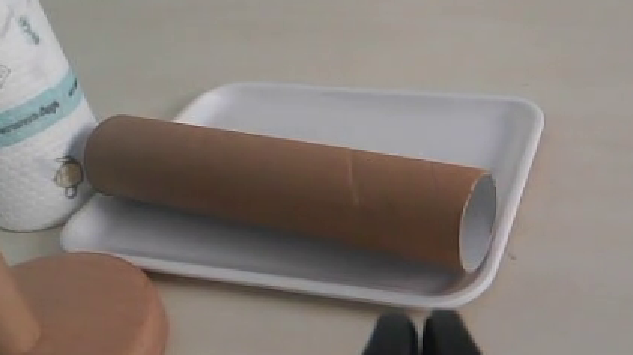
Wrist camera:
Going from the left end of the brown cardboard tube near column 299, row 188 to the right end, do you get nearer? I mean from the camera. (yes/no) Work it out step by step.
Ends: right column 493, row 226; left column 85, row 146
Axis, left to right (right, down, forward): (0.81, 0.15, -0.56)
Result: Yes.
